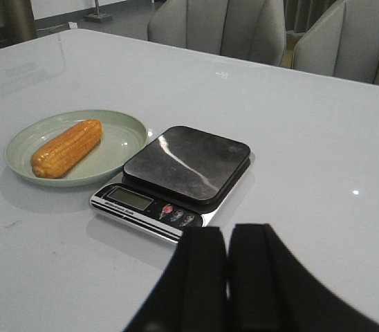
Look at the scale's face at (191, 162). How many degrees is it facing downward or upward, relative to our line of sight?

54 degrees up.

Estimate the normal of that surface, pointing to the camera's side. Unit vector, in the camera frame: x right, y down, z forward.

x=-0.01, y=-0.81, z=-0.59

